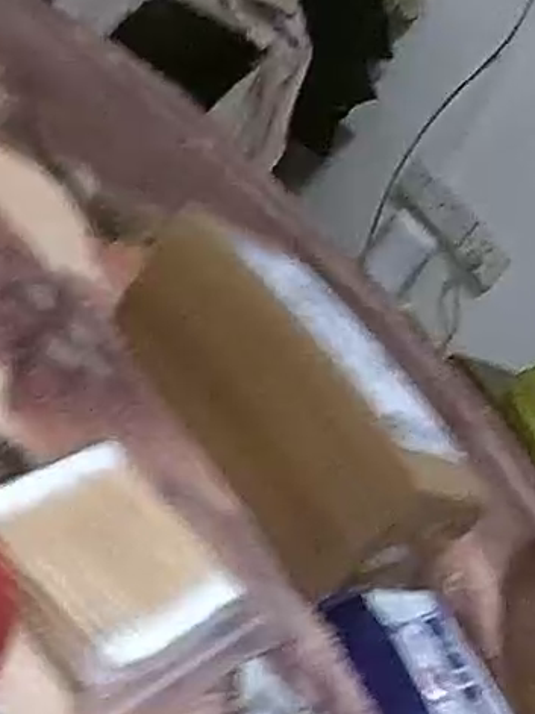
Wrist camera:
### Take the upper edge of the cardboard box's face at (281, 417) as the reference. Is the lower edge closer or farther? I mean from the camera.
closer

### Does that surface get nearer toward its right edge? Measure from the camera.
yep

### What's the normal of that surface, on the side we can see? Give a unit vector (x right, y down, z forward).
[-0.51, -0.17, -0.84]

